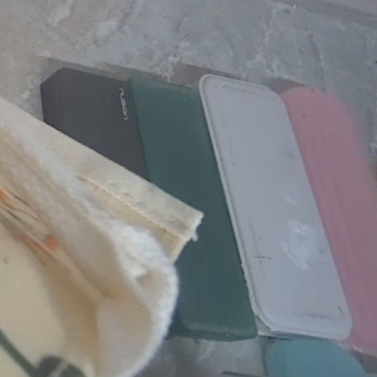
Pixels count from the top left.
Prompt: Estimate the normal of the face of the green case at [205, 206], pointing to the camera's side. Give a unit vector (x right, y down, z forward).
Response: [0.70, -0.30, -0.65]

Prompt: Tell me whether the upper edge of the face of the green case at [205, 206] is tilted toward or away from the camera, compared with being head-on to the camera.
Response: Away

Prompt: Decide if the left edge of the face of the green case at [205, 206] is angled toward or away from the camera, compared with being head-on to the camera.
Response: Toward

